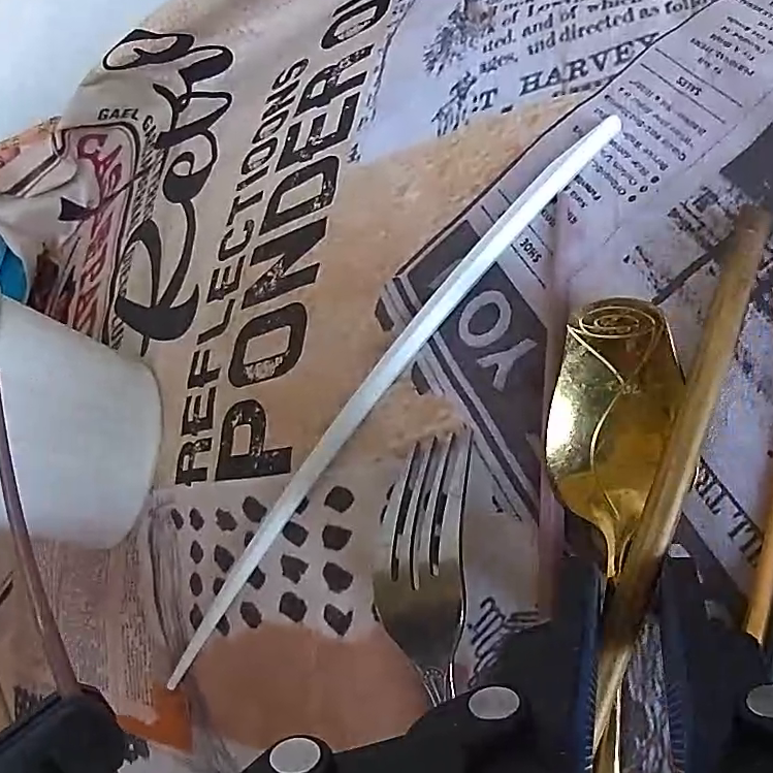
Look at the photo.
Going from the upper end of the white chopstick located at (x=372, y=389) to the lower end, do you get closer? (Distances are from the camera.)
No

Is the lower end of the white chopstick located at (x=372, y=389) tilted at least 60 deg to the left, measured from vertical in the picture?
No

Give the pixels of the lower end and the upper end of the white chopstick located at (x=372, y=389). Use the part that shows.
(x=170, y=690) and (x=615, y=115)

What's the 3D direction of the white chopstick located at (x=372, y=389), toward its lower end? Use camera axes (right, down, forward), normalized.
(-0.61, 0.76, 0.22)

